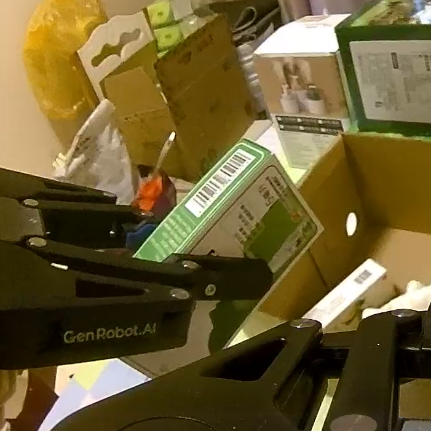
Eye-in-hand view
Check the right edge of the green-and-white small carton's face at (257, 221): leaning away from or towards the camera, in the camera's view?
Away

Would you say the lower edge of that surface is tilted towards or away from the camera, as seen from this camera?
Away

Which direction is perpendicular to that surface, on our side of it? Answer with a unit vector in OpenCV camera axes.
x=0.42, y=0.27, z=-0.87

